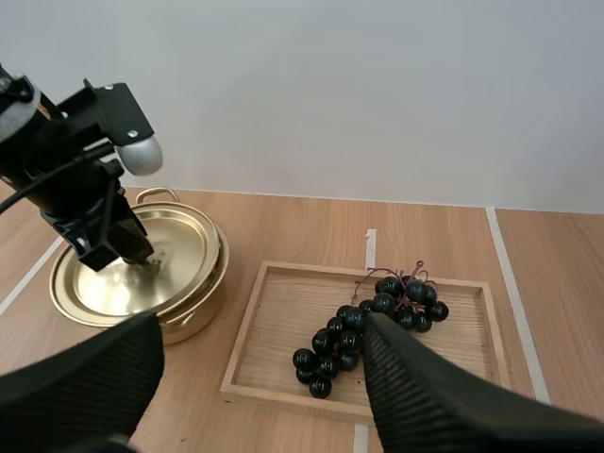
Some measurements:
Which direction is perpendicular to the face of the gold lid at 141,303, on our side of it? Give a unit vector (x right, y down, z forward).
(-0.07, -0.68, -0.73)
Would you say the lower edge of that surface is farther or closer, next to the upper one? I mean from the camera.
Closer
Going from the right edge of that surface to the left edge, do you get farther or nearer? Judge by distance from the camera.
Farther
